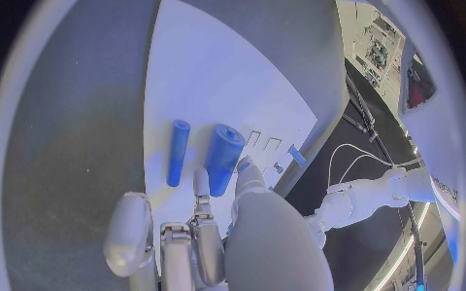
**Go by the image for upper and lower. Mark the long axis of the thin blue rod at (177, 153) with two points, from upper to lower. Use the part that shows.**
(183, 120) and (172, 186)

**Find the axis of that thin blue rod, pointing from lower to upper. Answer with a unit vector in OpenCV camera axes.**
x=0.41, y=-0.83, z=-0.37

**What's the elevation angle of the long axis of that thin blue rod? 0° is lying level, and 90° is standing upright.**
0°.

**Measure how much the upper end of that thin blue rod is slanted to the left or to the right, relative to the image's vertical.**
Right by 9°.

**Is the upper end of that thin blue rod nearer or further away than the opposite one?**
Nearer.

